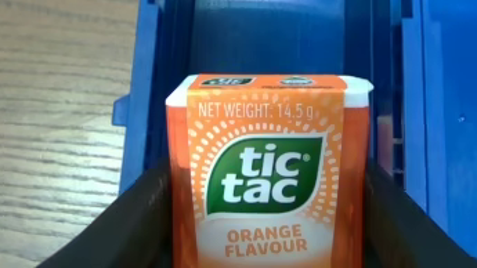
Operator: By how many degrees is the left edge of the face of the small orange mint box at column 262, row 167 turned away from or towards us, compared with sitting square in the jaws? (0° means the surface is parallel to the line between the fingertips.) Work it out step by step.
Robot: Normal (right, down, forward): [-0.05, 0.35, -0.93]
Line between the fingertips: [0.99, 0.03, -0.10]
Result: 3 deg towards.
